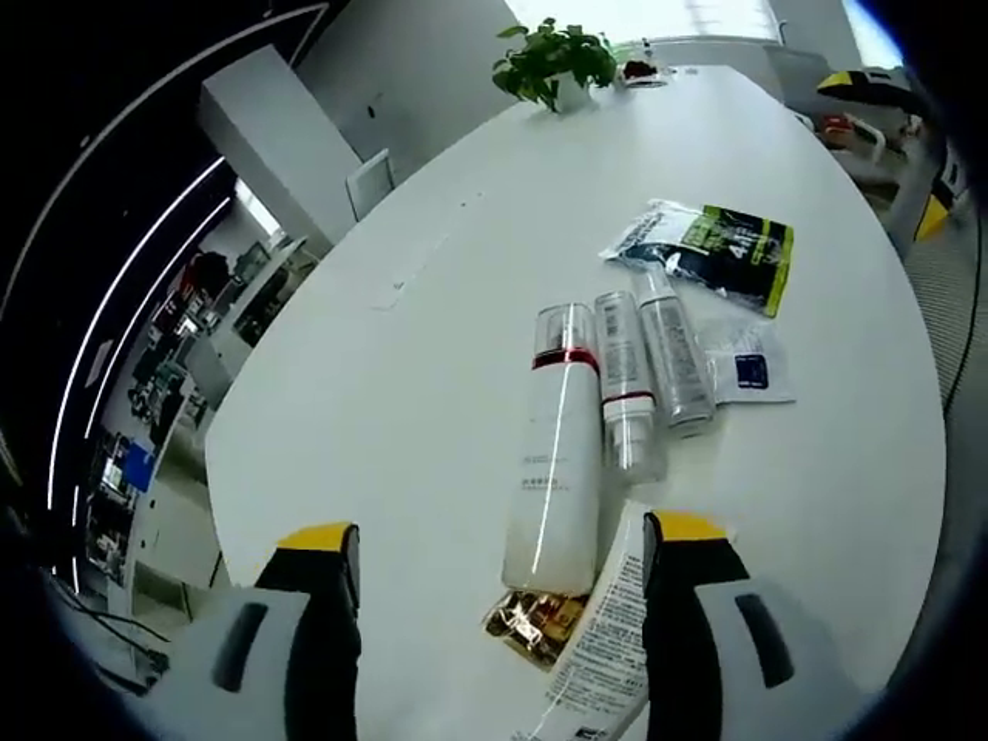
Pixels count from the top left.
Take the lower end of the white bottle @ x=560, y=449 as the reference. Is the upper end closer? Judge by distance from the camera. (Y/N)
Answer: N
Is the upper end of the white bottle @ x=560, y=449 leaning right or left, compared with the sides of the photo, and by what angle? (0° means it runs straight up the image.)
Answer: 5 degrees right
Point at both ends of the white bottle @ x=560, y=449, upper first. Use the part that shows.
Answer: x=568, y=304 and x=543, y=592
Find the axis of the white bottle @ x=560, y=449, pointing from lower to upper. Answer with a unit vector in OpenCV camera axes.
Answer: [0.16, -0.82, 0.54]
